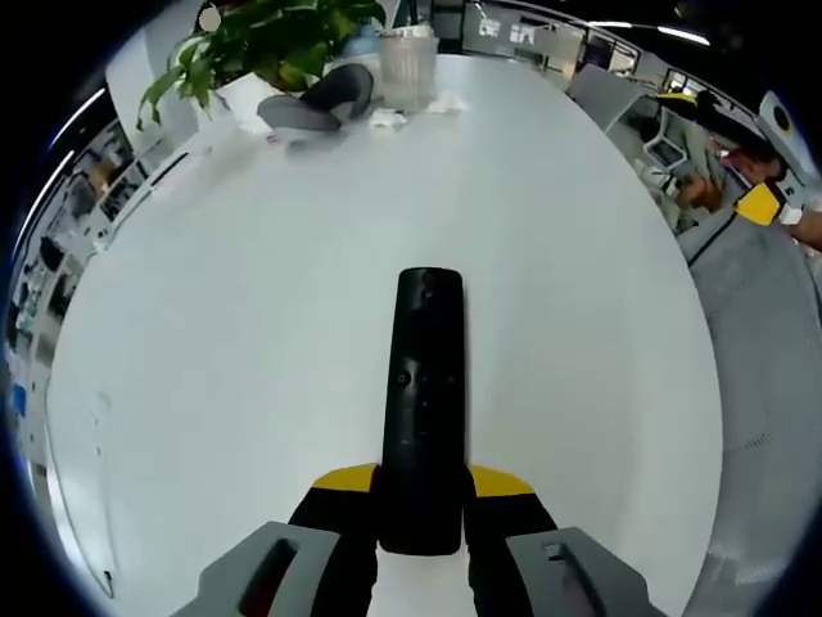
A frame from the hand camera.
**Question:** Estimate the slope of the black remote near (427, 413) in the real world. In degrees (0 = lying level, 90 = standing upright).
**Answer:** 1 degree.

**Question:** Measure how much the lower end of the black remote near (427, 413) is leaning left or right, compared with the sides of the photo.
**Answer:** 2 degrees left.

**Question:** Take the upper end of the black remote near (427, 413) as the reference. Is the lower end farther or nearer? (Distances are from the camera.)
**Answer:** Nearer.

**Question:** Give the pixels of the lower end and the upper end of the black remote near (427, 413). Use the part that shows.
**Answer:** (420, 555) and (432, 269)

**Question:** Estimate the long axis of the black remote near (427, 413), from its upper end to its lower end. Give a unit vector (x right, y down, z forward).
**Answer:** (-0.07, 0.87, -0.49)

